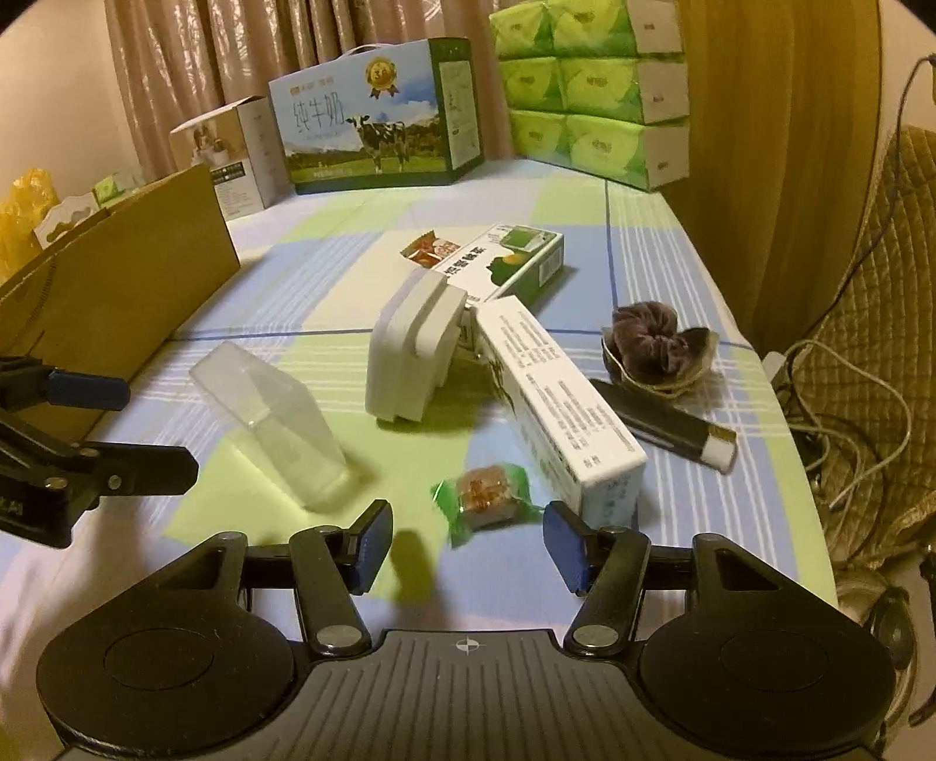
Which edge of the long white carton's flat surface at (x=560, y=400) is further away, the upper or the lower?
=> Upper
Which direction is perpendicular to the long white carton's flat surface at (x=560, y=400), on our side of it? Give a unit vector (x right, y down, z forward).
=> (-0.17, -0.75, -0.64)
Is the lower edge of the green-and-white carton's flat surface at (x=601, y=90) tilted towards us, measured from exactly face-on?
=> No
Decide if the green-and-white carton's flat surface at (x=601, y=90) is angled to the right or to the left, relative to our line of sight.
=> Left
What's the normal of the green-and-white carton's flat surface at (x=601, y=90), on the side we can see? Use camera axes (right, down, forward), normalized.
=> (-0.84, 0.46, -0.28)
